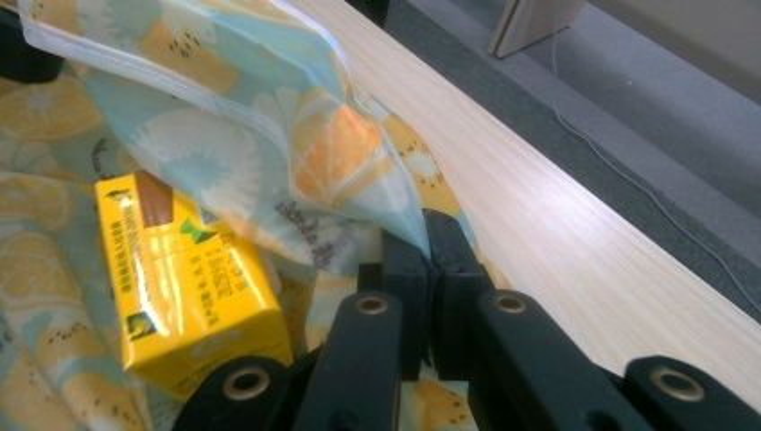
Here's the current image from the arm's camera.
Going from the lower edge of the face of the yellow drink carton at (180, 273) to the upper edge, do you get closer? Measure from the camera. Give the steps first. Normal (right, down, forward): x=0.12, y=-0.54, z=-0.84
Result: No
